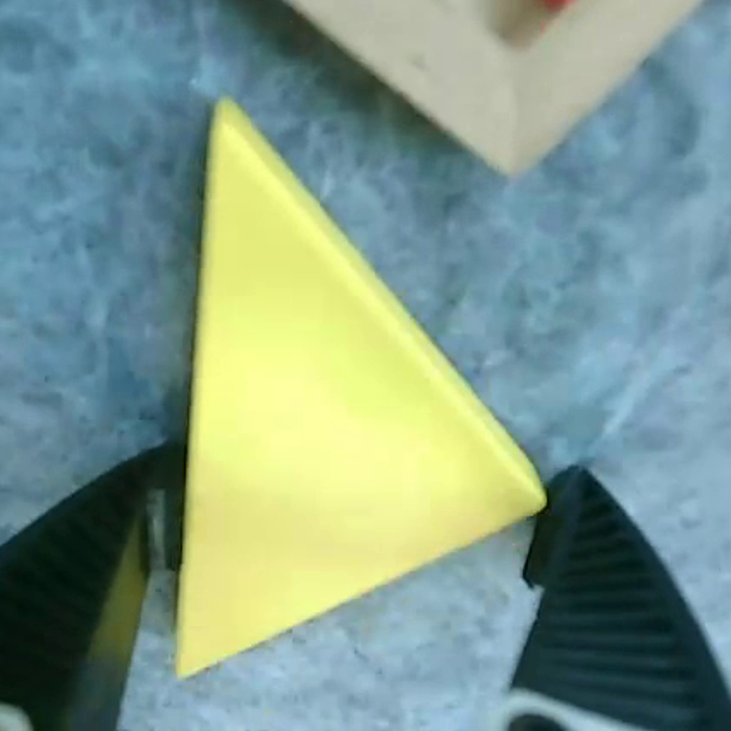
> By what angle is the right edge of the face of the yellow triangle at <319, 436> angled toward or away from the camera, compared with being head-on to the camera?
Away by 4 deg
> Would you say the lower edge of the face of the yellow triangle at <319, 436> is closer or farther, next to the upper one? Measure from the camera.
Farther
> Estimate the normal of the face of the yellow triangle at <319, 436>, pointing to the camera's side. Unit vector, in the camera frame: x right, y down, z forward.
[0.11, 0.52, -0.84]
